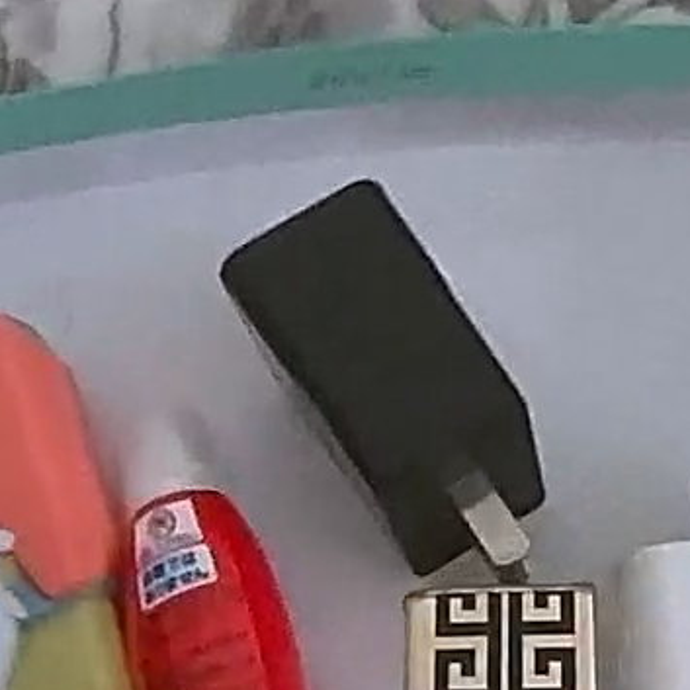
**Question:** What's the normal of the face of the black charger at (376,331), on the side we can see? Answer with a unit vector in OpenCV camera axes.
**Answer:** (-0.22, -0.45, -0.86)

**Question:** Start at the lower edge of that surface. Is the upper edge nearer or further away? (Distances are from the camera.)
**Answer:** Further away

